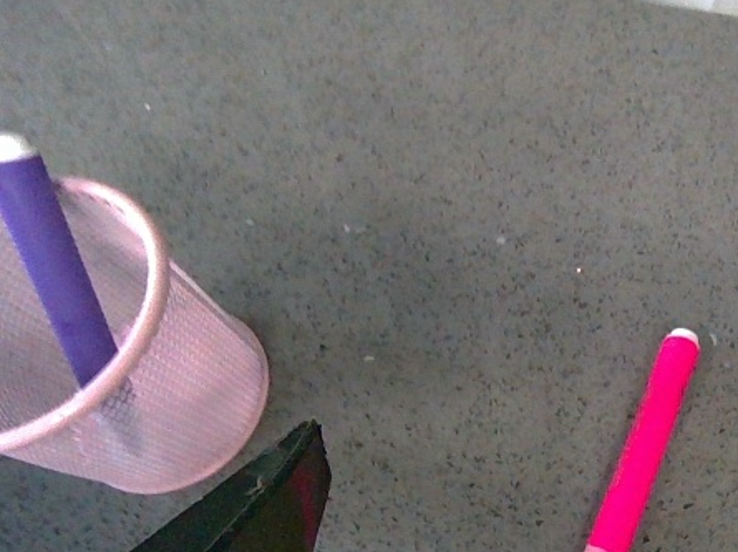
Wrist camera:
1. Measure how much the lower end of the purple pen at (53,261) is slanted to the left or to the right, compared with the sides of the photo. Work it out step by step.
Ends: lower (99,380); upper (1,133)
Result: 22 degrees right.
